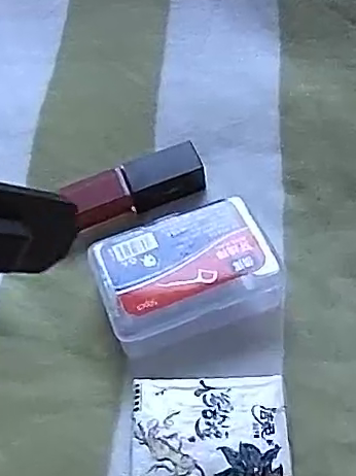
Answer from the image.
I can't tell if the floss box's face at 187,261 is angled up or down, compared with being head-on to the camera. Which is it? up
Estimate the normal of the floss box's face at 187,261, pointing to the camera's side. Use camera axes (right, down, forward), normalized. [-0.09, -0.57, -0.82]
